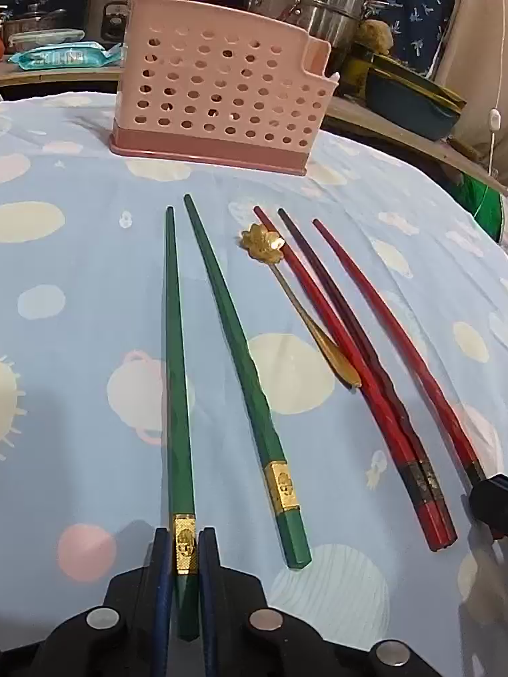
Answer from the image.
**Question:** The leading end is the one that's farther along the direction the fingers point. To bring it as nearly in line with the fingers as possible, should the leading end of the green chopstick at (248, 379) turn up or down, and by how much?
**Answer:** turn it 45 degrees down

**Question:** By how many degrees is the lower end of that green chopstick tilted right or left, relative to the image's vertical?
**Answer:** 17 degrees right

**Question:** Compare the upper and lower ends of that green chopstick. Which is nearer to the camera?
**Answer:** lower

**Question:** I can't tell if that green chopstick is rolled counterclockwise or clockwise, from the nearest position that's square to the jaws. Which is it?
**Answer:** counterclockwise

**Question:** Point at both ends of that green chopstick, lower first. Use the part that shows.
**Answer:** (300, 568) and (186, 195)

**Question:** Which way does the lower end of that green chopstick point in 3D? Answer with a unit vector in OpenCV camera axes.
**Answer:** x=0.25, y=0.73, z=-0.63

